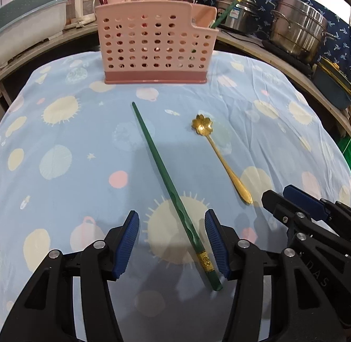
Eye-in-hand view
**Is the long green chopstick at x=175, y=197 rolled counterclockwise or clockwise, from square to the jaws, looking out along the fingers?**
counterclockwise

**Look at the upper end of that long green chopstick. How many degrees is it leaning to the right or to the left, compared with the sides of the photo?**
25° to the left

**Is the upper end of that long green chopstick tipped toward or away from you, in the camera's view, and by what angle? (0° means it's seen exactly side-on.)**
27° away from me

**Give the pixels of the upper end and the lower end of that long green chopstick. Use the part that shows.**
x=132, y=102 and x=219, y=290

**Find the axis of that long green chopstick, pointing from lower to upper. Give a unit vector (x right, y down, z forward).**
x=-0.40, y=-0.81, z=0.43

